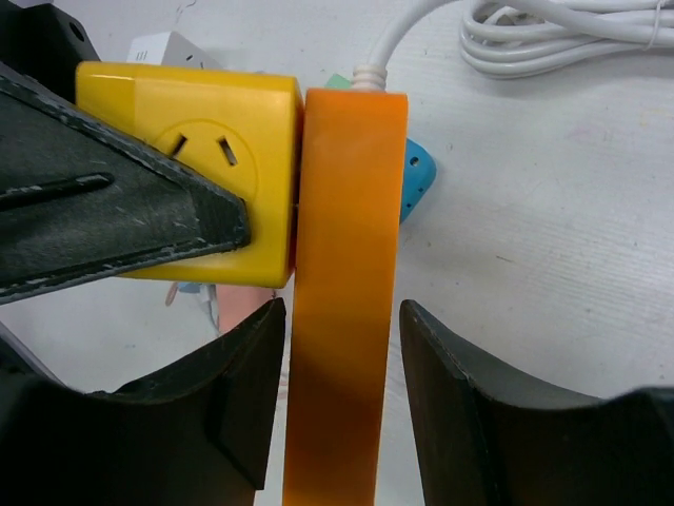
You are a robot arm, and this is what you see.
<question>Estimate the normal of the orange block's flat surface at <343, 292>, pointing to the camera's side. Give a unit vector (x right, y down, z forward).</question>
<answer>x=0.01, y=0.14, z=-0.99</answer>
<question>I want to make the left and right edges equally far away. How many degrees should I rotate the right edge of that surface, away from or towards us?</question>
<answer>turn it towards us by 1°</answer>
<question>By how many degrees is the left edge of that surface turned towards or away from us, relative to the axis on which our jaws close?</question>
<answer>towards us by 2°</answer>
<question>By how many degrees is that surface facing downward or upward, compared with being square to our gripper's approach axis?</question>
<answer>upward by 41°</answer>
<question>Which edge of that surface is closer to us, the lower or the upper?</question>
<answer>the upper edge</answer>
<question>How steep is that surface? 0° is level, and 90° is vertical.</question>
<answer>35°</answer>
